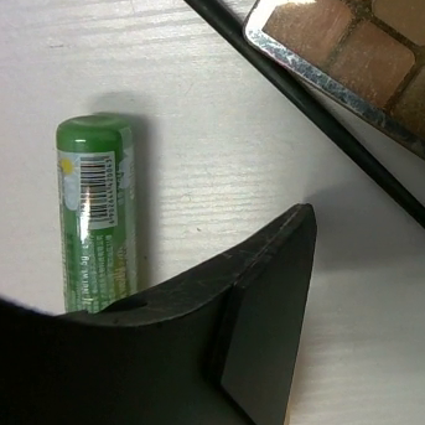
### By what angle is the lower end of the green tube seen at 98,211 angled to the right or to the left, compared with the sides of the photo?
0°.

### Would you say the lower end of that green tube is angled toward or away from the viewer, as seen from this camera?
Away.

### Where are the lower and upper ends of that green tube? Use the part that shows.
97,311 and 98,114

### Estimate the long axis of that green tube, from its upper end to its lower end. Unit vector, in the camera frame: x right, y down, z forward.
x=-0.04, y=0.91, z=0.41

